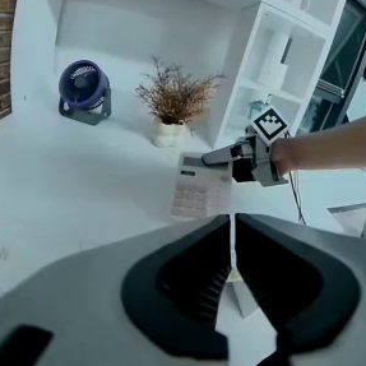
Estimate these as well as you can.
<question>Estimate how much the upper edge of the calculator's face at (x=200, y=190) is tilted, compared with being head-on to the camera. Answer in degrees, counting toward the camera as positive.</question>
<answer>-20</answer>
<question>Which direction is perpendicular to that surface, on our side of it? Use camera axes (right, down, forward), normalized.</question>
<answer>(-0.05, -0.38, -0.92)</answer>
